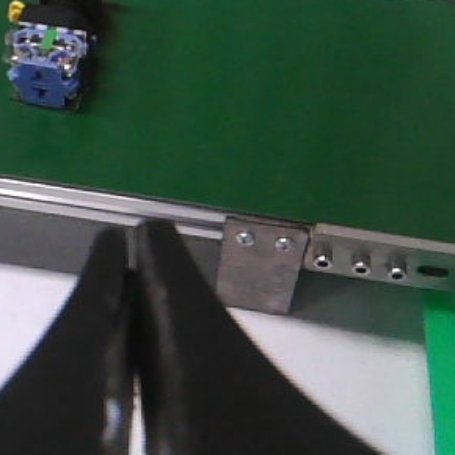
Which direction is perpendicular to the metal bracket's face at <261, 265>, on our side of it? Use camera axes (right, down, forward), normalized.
x=-0.10, y=0.83, z=-0.54

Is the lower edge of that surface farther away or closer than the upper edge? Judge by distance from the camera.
Farther away

